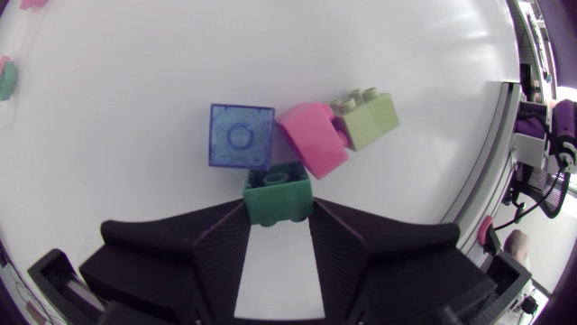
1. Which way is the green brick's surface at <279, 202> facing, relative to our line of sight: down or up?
down
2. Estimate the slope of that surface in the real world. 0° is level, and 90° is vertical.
6°
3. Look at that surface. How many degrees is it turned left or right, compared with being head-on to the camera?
right by 4°
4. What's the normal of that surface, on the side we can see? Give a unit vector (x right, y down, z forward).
(0.10, 0.25, -0.96)
